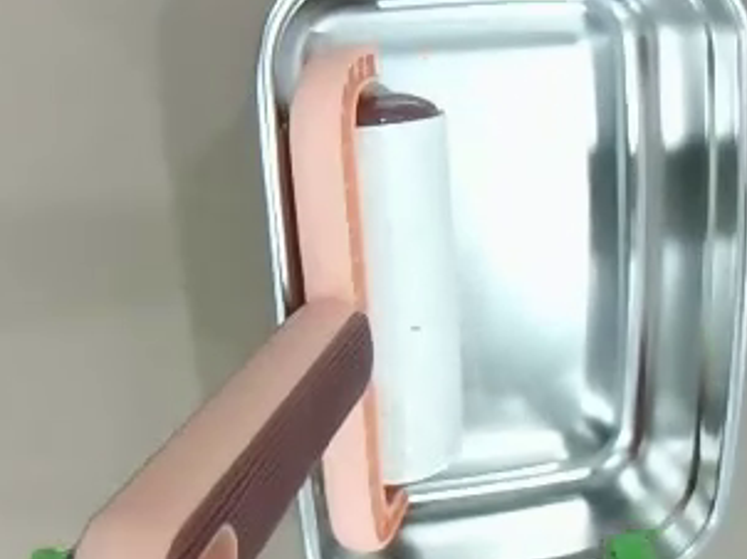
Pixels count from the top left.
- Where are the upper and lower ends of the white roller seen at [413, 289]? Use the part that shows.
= [397, 97] and [428, 481]
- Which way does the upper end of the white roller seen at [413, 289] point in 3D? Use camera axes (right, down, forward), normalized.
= x=-0.09, y=-0.95, z=-0.31
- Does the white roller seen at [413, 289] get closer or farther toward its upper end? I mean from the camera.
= closer
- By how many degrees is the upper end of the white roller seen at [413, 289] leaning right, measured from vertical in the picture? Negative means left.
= -5
